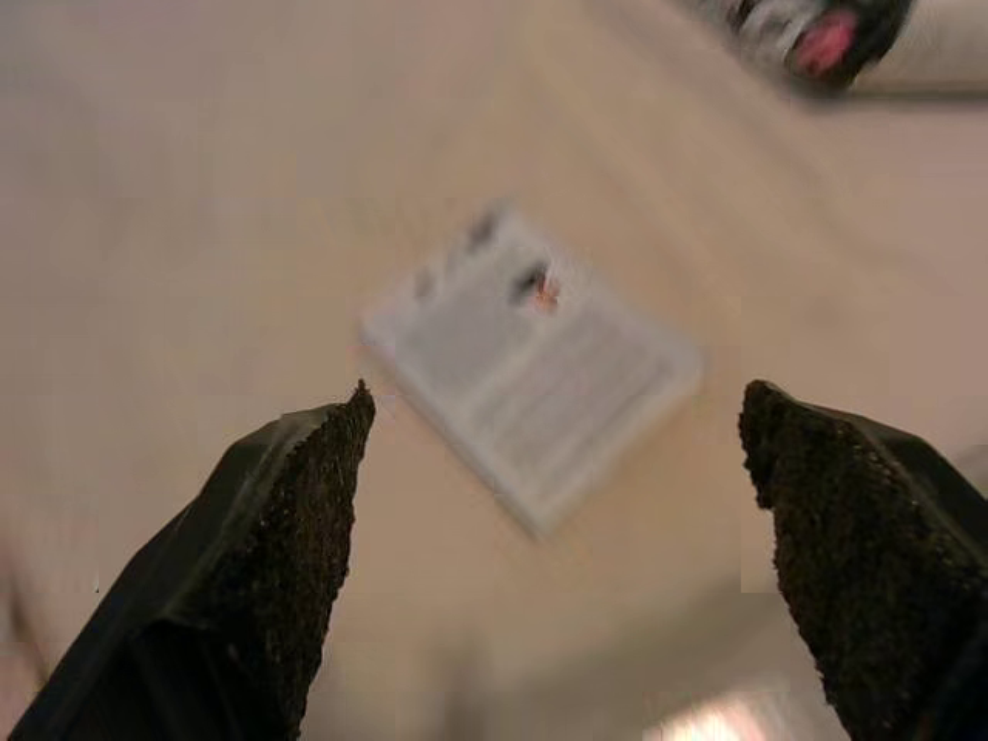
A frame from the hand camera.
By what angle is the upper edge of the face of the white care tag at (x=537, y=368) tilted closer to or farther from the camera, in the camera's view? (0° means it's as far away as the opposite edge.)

25° farther

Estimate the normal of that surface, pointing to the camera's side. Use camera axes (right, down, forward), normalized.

x=-0.13, y=-0.42, z=-0.90

